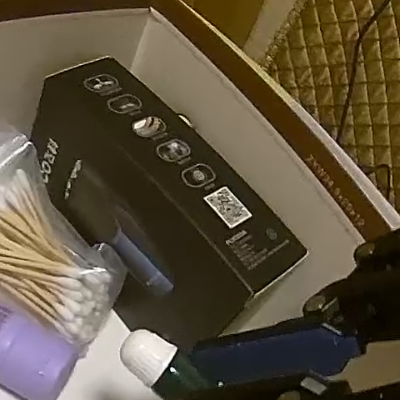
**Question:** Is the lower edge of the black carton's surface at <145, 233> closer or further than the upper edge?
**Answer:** further

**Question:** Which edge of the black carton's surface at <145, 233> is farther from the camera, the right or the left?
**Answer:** left

